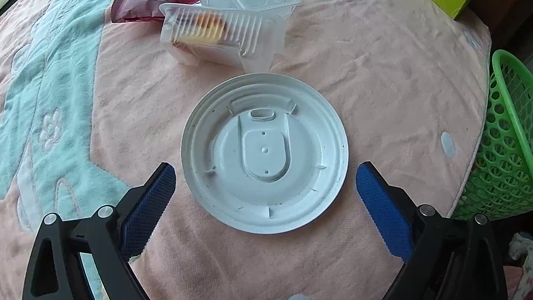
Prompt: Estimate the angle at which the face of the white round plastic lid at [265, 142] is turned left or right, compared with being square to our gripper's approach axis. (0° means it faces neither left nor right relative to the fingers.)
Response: 2° right

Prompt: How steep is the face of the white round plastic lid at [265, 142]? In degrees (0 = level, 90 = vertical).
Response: 5°

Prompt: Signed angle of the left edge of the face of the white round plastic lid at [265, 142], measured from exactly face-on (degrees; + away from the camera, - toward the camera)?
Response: -3

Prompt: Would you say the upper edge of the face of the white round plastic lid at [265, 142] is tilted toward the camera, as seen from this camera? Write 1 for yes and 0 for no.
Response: 0

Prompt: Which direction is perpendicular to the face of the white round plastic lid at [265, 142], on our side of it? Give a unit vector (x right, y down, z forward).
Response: [0.05, -0.22, -0.97]

